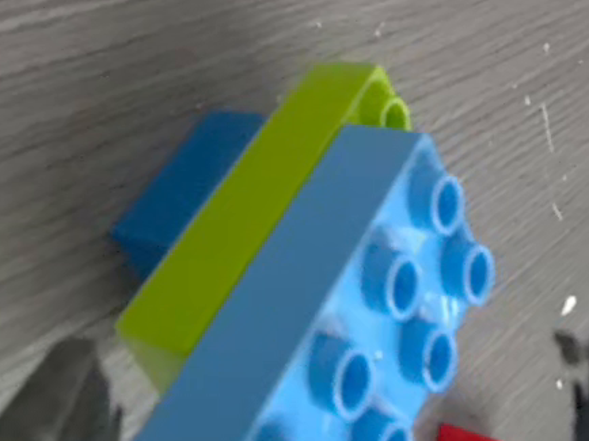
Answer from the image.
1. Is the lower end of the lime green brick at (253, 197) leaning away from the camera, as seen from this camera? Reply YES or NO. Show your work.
Ends: lower (131, 361); upper (362, 50)
Axis, upper to lower (right, down, forward): (-0.56, 0.71, -0.42)
Result: NO
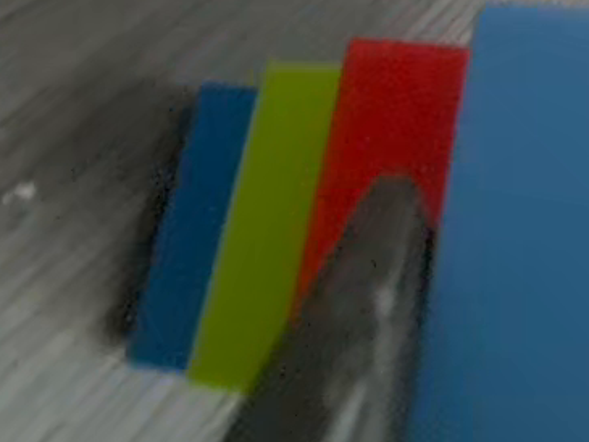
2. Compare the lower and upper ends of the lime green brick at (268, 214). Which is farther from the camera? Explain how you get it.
Ends: upper (305, 59); lower (226, 389)
Axis, lower to upper (right, down, forward): (0.21, -0.96, -0.20)
Result: Lower.
